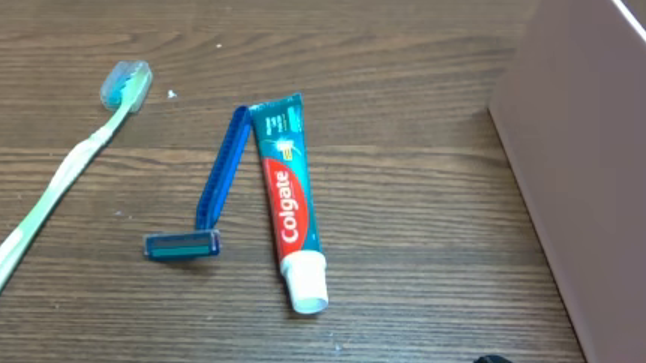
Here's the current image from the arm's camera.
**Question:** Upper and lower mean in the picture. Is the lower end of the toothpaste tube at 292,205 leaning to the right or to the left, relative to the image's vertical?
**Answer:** Right.

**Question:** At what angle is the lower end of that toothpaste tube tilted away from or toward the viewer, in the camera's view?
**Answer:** 40 degrees toward.

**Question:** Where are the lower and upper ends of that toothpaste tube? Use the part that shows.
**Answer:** 310,313 and 275,97

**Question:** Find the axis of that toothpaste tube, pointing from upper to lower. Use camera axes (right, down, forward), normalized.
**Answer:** x=0.17, y=0.75, z=-0.64

